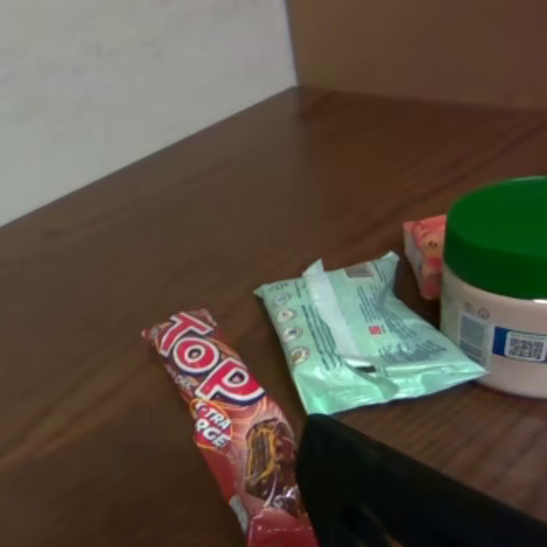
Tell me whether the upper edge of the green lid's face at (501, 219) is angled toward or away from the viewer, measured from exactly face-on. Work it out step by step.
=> Normal (right, down, forward): [-0.14, -0.81, -0.56]
Result: Away from the viewer.
